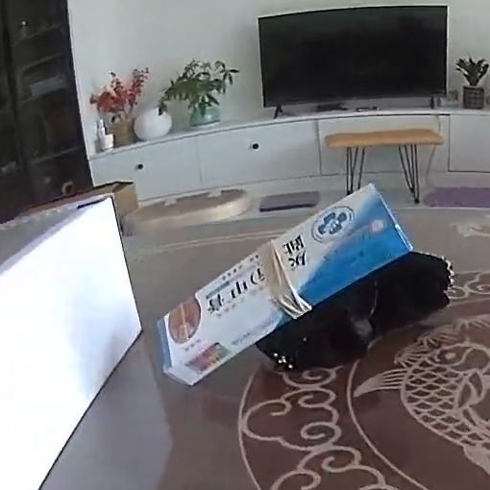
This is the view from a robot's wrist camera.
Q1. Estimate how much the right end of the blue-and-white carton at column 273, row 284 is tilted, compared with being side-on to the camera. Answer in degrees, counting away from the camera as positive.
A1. -13

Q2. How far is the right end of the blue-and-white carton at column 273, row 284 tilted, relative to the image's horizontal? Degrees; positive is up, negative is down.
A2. 33

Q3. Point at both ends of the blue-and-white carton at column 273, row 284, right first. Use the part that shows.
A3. column 392, row 213 and column 160, row 365

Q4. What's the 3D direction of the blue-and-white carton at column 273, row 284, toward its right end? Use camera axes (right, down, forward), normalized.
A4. (0.81, -0.55, -0.22)

